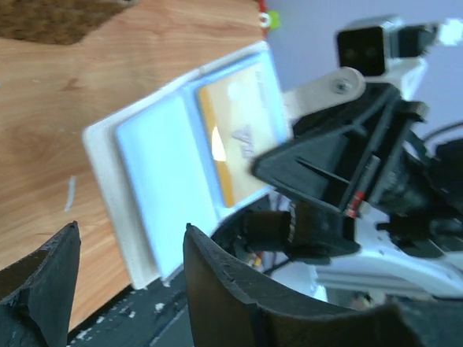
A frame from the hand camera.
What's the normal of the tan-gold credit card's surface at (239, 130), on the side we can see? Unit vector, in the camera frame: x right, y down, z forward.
[0.67, 0.18, -0.72]
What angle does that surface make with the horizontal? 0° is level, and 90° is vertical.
25°
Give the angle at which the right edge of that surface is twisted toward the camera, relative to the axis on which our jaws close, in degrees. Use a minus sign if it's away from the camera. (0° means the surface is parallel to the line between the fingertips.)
-26
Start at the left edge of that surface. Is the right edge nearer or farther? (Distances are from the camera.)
farther
